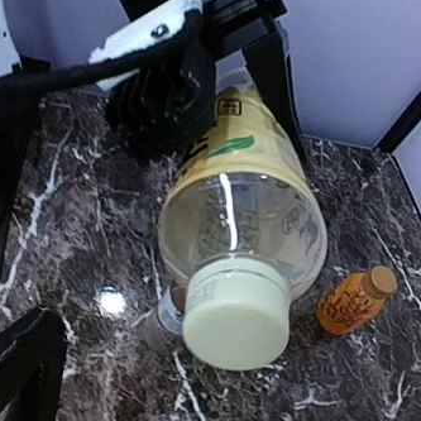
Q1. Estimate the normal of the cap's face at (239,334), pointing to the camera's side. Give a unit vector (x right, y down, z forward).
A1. [-0.06, 0.44, -0.90]

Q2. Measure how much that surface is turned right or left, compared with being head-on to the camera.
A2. 0°

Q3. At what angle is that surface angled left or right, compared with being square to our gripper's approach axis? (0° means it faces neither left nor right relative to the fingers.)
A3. 2° right

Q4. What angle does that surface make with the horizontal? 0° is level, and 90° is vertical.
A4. 64°

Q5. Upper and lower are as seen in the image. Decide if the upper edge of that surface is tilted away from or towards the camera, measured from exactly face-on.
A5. towards

